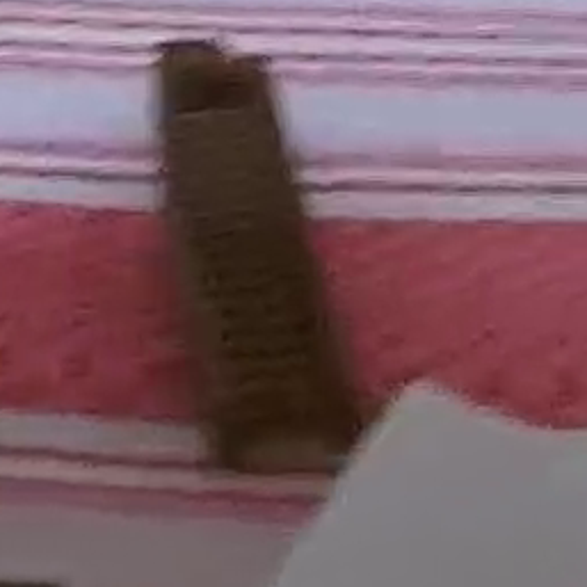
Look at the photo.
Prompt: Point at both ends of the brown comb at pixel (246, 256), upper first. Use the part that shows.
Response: (195, 35) and (295, 476)

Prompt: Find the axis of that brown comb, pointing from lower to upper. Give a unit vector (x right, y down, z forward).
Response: x=-0.18, y=-0.71, z=0.68

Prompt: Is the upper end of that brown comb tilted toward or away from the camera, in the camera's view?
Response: Away from the camera

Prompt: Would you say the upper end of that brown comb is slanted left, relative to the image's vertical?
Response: Yep

